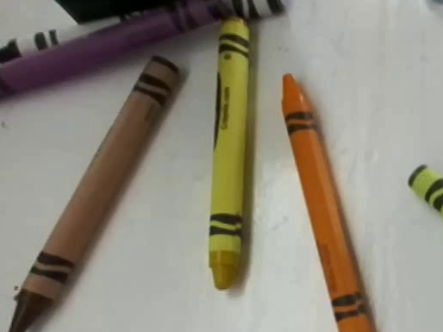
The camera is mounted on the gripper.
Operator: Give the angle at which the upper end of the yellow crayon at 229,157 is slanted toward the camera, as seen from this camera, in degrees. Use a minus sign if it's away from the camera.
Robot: -27
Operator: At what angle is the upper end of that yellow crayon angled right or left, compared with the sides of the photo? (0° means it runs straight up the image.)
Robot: 3° right
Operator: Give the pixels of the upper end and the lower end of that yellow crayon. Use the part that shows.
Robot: 236,18 and 221,289
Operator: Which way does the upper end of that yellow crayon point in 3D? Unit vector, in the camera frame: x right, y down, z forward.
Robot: [0.08, -0.90, 0.43]
